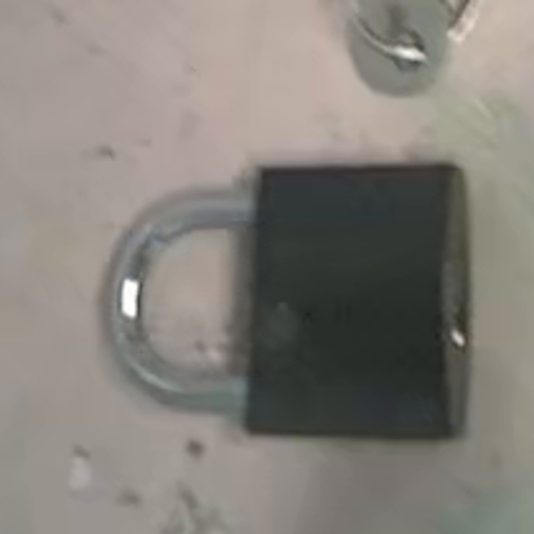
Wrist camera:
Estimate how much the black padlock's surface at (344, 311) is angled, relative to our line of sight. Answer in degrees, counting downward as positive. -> -2
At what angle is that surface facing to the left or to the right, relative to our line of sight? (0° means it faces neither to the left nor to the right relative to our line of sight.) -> 16° left
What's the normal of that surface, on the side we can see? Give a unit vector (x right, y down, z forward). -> x=-0.31, y=-0.06, z=-0.95
